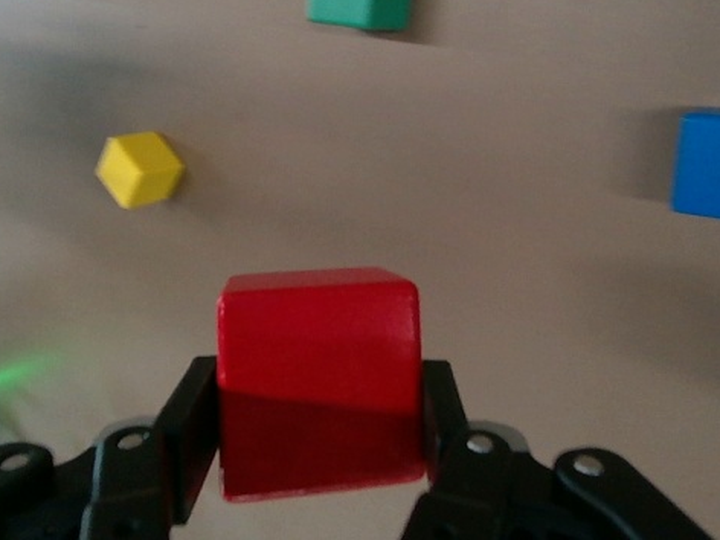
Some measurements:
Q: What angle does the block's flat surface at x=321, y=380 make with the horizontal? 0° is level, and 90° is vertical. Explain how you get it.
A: Normal (right, down, forward): [0.11, 0.09, -0.99]
Up: [-0.56, 0.30, -0.77]
Result: 43 degrees
